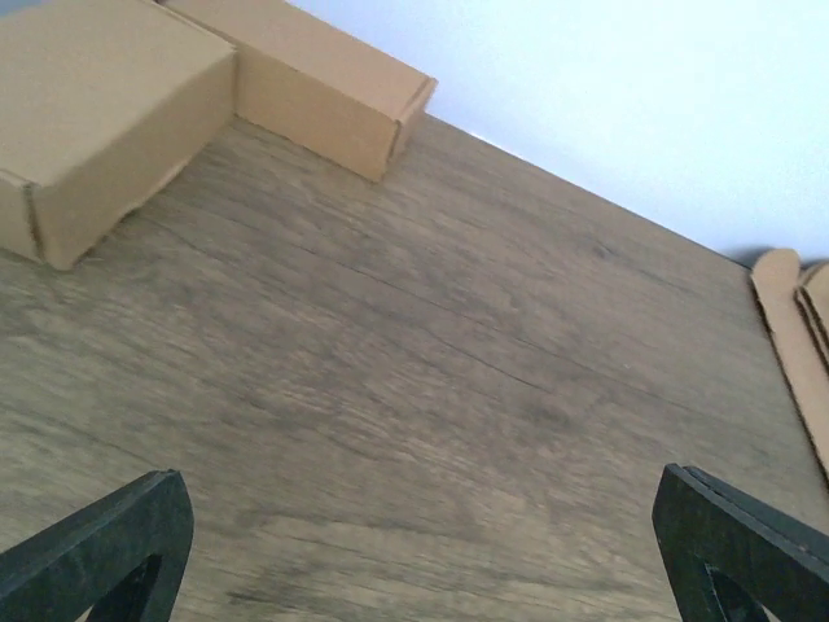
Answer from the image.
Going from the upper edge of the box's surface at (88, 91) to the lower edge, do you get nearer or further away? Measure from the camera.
nearer
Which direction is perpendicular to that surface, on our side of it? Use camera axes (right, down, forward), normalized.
(0.37, -0.59, -0.72)
